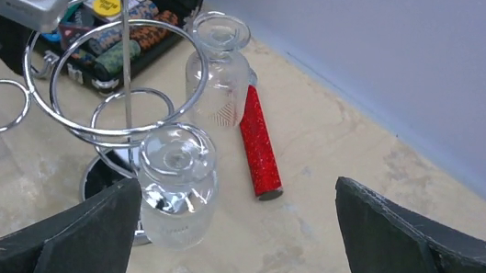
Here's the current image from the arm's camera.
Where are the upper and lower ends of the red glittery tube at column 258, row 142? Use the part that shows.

column 247, row 86 and column 269, row 199

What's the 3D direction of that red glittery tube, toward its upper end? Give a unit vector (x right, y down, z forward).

[-0.15, -0.85, 0.51]

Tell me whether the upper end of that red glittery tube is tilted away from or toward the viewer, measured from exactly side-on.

away

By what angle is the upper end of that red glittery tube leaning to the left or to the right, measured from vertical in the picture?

left by 11°

